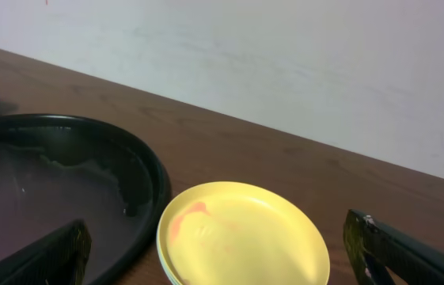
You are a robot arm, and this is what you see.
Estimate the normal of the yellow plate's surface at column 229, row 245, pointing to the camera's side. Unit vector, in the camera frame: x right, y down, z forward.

(0.17, -0.84, -0.51)

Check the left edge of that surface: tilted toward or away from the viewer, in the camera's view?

toward the viewer

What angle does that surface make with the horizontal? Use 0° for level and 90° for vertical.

3 degrees

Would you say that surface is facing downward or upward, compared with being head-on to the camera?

upward

